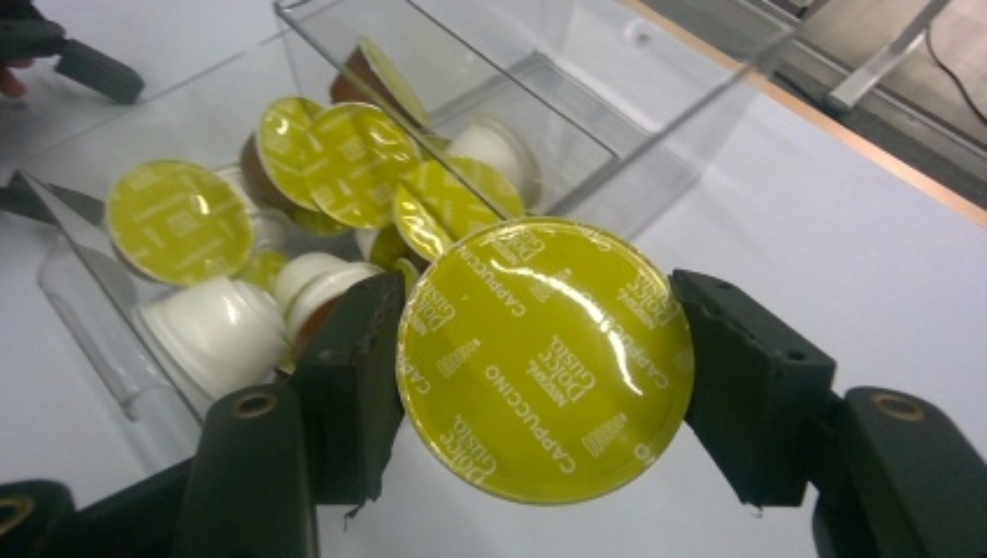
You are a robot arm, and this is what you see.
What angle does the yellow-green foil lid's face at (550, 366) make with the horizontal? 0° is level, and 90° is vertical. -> 14 degrees
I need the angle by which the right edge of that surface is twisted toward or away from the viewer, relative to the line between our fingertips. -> 0 degrees
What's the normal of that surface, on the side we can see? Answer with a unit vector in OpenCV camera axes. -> [0.01, -0.27, -0.96]
